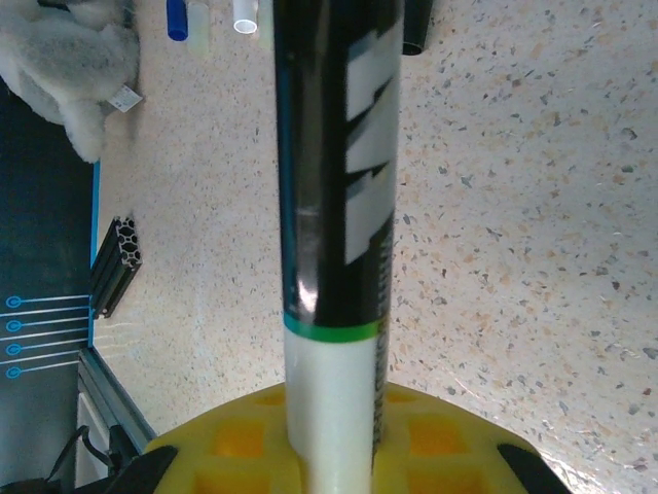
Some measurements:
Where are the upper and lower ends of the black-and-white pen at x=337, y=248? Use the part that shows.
x=342, y=0 and x=332, y=493
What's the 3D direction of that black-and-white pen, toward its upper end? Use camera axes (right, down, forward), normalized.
[0.01, -0.97, -0.24]
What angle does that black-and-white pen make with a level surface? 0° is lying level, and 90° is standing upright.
9°
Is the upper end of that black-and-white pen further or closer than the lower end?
Closer
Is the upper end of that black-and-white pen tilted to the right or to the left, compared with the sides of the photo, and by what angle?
1° to the right
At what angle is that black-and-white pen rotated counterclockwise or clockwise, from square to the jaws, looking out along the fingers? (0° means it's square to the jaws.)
2° clockwise
